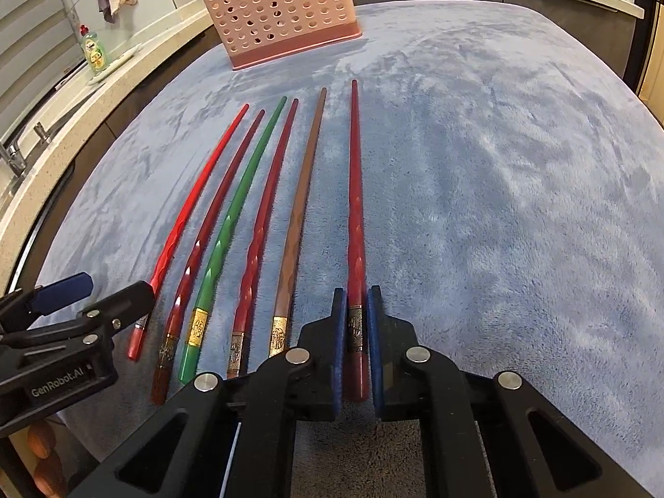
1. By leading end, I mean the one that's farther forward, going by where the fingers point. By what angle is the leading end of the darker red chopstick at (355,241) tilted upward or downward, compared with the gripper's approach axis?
38° up
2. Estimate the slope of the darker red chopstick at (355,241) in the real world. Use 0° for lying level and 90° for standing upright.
1°
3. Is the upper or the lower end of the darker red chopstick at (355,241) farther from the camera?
Upper
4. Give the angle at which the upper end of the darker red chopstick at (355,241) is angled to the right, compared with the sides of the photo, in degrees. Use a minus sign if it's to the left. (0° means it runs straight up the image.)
0
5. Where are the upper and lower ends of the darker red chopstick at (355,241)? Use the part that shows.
(355,80) and (356,401)
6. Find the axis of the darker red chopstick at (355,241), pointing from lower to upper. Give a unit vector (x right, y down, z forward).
x=0.04, y=-0.85, z=0.53
